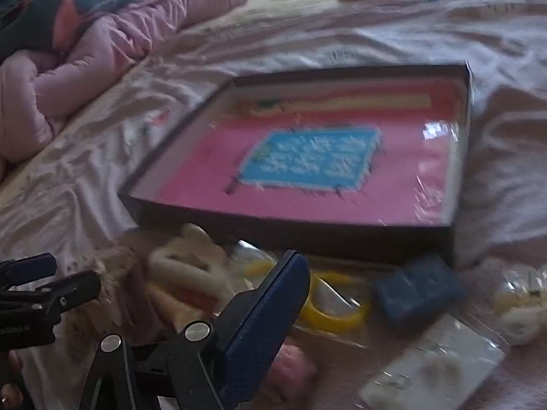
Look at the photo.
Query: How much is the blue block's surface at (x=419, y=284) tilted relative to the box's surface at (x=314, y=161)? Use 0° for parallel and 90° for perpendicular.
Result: 3 degrees
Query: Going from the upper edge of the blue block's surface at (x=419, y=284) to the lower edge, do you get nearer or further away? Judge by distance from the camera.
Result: Nearer
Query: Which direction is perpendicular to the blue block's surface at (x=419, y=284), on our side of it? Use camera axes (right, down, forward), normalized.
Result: (-0.37, -0.67, -0.64)
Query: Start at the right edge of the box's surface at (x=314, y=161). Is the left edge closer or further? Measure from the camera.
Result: Further
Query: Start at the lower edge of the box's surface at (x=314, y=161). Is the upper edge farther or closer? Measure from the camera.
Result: Farther
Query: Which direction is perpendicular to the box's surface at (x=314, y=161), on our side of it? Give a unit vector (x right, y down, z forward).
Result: (-0.34, -0.71, -0.62)
